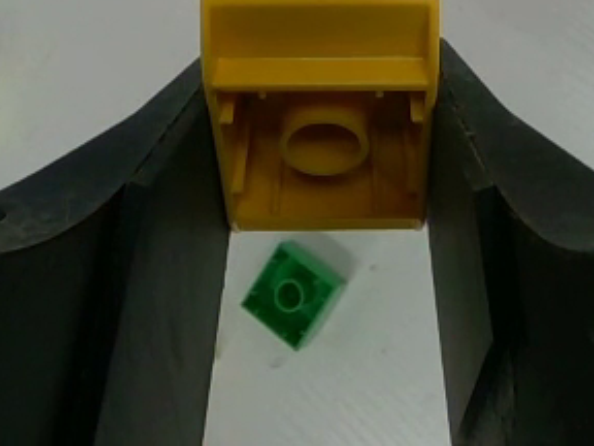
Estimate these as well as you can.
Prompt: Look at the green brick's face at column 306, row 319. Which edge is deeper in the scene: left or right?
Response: The left edge.

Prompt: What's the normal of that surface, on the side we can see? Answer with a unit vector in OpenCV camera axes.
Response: (-0.32, -0.09, -0.94)

